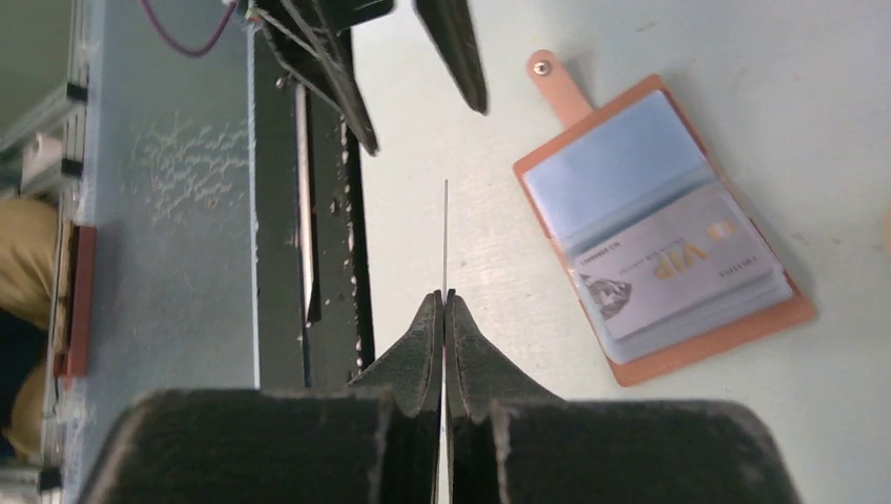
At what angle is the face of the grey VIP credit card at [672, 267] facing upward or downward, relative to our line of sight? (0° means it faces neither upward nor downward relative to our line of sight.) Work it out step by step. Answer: Normal (right, down, forward): x=-0.55, y=-0.28, z=-0.78
Result: 15° up
